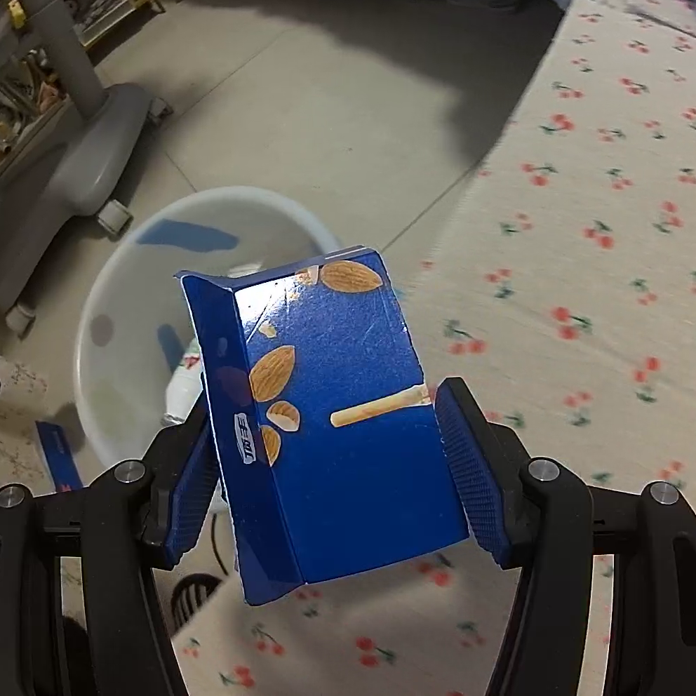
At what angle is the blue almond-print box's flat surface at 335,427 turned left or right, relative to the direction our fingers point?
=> 1° left.
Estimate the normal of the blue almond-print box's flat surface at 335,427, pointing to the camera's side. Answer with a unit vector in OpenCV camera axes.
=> x=0.01, y=-0.24, z=-0.97
